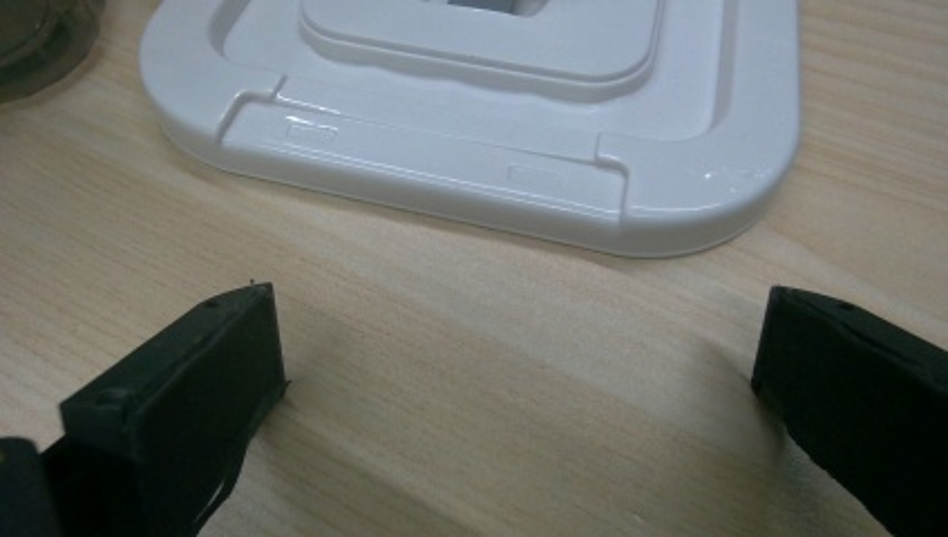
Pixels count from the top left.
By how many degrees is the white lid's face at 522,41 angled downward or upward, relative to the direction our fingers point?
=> up by 44°
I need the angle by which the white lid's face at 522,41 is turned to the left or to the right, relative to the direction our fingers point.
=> left by 2°
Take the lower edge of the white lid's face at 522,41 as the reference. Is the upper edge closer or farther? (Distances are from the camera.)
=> farther
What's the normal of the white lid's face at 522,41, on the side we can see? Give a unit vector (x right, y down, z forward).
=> x=-0.02, y=-0.44, z=-0.90
